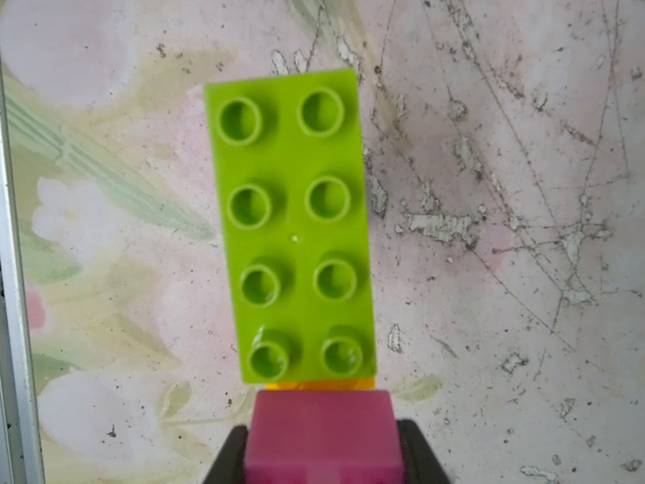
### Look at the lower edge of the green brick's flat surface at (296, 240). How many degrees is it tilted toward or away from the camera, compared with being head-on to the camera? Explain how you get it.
Normal (right, down, forward): [-0.01, 0.24, -0.97]
Result: 14 degrees away

